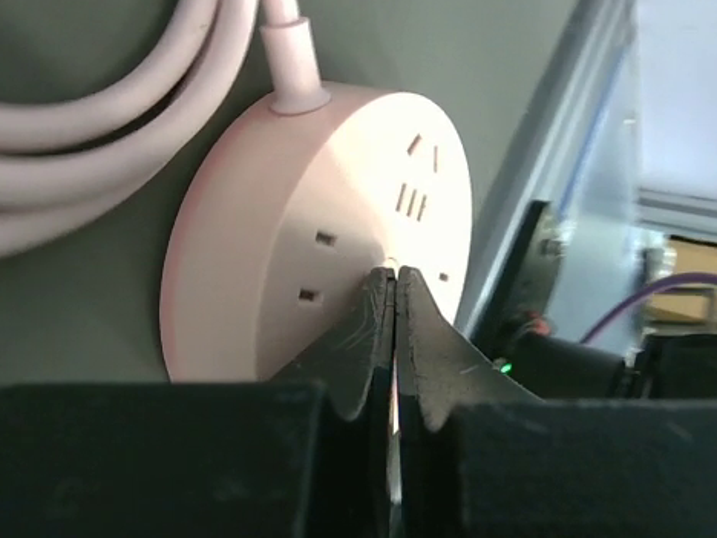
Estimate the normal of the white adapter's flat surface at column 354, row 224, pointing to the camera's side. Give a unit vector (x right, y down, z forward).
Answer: x=0.81, y=0.21, z=-0.55
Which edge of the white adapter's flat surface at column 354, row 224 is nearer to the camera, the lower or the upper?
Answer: the upper edge
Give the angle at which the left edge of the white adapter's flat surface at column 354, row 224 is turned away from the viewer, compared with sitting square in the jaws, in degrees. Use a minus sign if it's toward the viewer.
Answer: -58
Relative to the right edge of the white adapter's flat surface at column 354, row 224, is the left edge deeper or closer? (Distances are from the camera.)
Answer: closer
